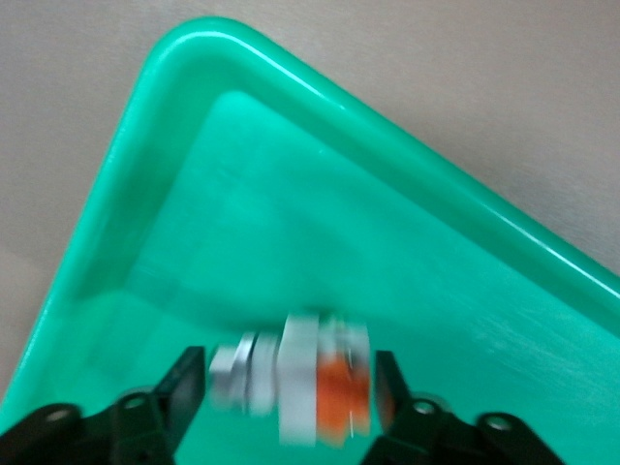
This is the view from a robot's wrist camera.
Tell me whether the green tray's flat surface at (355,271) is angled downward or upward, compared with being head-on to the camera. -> downward
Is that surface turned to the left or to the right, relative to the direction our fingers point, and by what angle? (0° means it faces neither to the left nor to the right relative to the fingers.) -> 6 degrees to the left
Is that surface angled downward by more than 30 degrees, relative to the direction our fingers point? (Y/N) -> N
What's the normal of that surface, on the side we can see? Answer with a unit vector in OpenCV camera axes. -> (-0.10, 0.30, -0.95)
